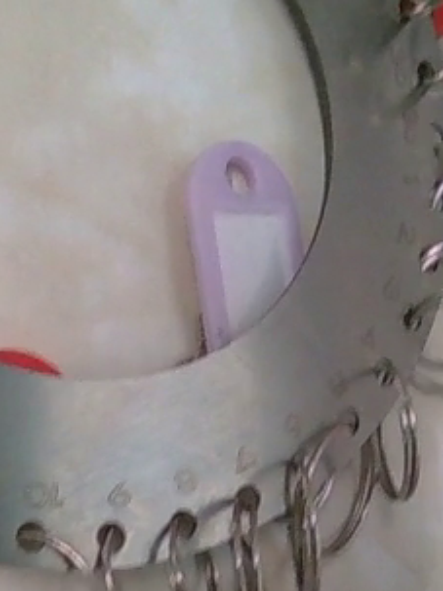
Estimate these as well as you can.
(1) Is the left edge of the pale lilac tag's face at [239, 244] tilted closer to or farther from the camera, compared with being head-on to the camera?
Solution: Closer
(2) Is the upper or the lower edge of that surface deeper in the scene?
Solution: Upper
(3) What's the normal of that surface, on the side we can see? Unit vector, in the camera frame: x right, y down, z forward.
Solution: [0.52, -0.24, -0.82]
